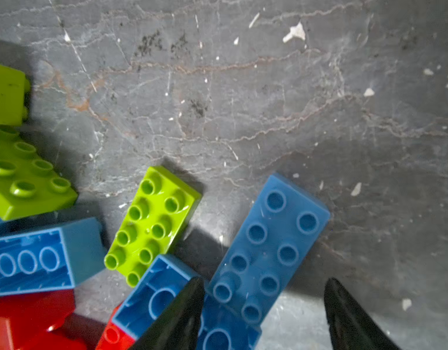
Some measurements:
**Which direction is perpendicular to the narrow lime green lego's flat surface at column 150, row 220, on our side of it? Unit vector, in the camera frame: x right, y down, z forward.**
[-0.38, 0.08, -0.92]

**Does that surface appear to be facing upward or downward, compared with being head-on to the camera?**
Down

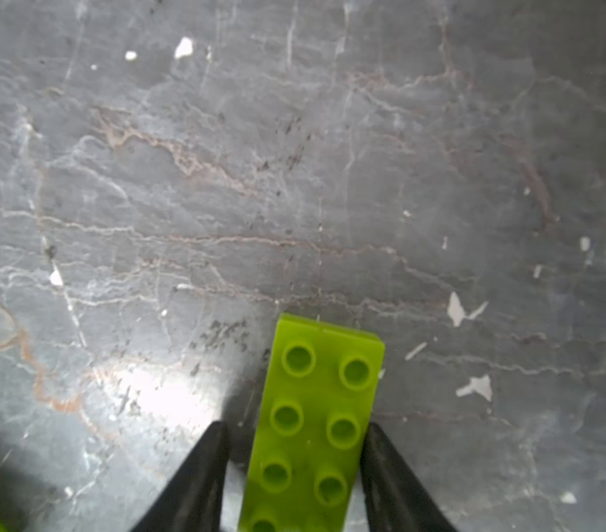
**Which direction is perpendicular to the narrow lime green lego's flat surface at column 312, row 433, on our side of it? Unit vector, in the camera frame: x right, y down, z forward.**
[-0.01, 0.06, -1.00]

